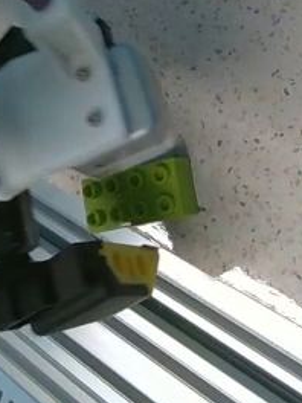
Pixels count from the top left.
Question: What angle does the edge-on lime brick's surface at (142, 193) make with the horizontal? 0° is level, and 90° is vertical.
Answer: 5°

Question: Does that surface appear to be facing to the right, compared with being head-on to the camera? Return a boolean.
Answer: False

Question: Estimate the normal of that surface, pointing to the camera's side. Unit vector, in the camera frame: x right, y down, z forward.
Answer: [-0.49, 0.11, -0.86]

